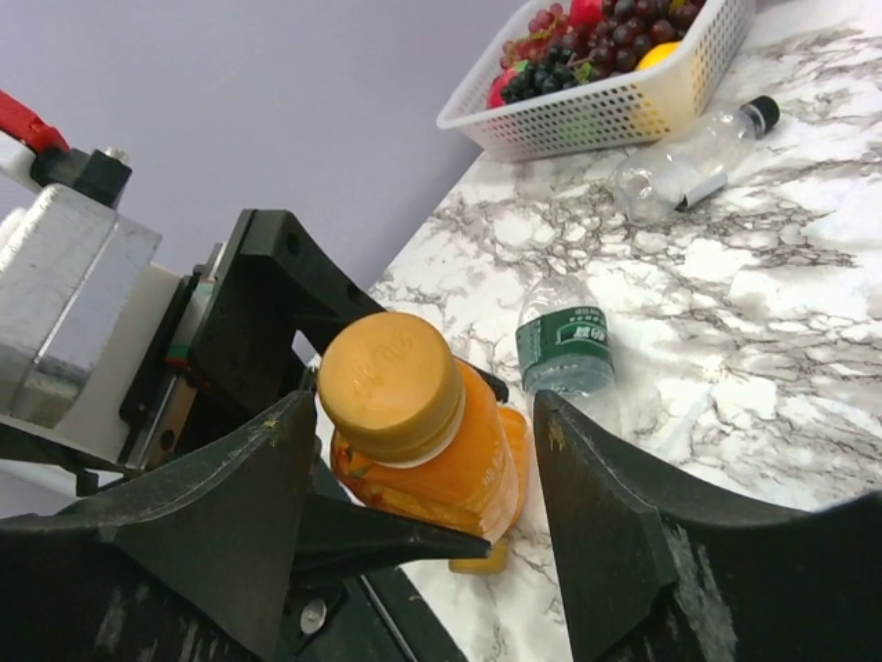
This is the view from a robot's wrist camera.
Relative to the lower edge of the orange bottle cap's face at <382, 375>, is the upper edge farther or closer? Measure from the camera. Farther.
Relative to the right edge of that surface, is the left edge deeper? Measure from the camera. Yes.
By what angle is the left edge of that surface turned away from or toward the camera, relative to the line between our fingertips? 10 degrees away.
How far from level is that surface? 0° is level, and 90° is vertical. 28 degrees.
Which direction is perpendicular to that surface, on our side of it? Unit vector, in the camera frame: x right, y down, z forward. (-0.19, -0.50, -0.84)
